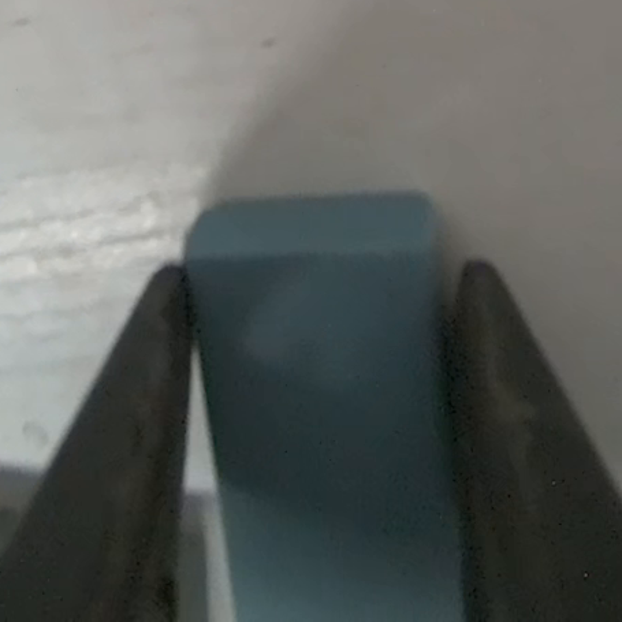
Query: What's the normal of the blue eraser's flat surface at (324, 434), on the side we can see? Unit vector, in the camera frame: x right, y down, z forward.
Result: (-0.15, 0.58, -0.80)
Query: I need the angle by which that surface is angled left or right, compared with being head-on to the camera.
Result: 11 degrees left
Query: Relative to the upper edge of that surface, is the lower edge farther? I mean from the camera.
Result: yes
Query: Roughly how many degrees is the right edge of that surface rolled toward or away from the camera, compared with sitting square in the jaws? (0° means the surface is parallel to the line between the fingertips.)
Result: 8 degrees toward
